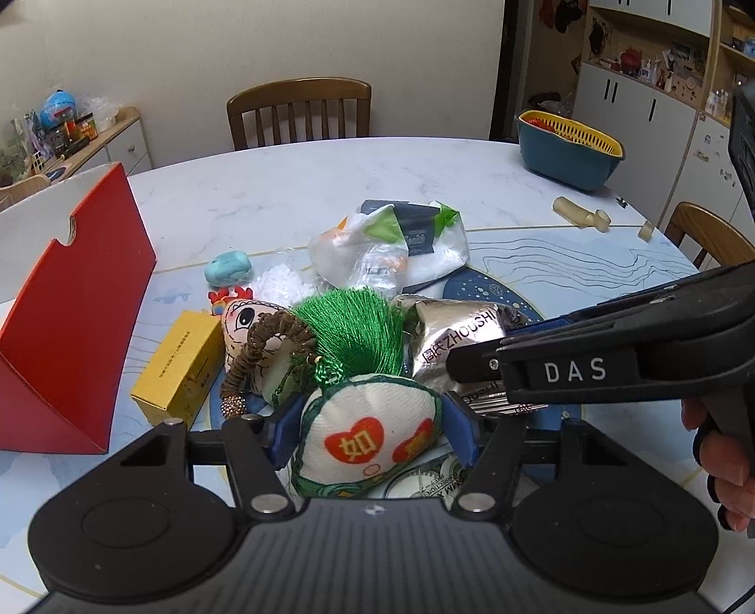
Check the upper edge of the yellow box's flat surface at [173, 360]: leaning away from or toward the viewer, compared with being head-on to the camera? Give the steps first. Normal (right, down, forward): (0.07, -0.70, -0.71)
Result: Away from the viewer.
